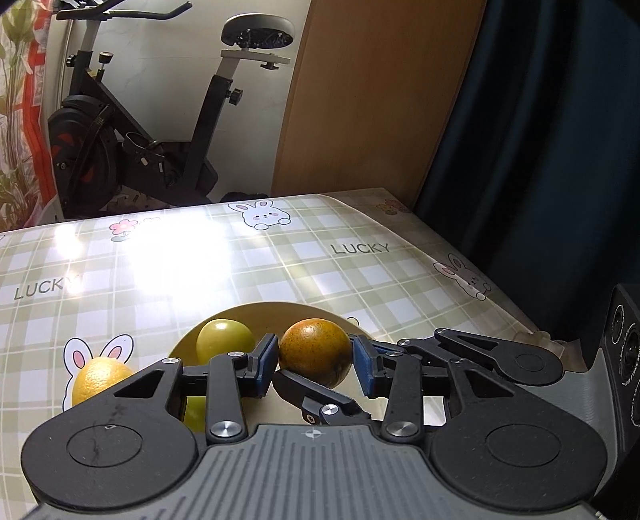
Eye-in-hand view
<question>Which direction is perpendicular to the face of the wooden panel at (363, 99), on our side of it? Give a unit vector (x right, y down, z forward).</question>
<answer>(-0.01, 0.61, -0.79)</answer>
